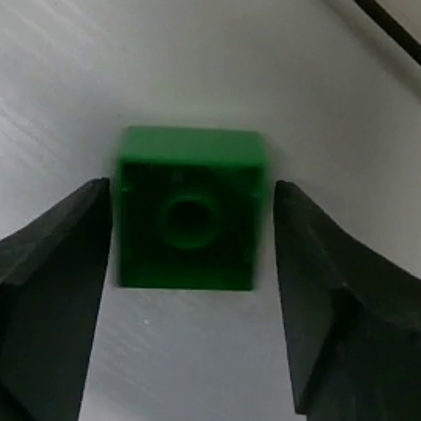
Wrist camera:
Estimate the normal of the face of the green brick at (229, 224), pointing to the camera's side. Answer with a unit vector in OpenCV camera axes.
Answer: (0.08, 0.41, -0.91)
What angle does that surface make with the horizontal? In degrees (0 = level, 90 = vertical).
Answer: 4°
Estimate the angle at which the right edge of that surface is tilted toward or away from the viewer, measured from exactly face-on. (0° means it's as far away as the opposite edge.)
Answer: away from the viewer by 7°
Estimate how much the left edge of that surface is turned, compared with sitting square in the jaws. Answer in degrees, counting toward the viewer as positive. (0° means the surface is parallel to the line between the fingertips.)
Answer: 5
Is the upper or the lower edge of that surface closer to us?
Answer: the upper edge
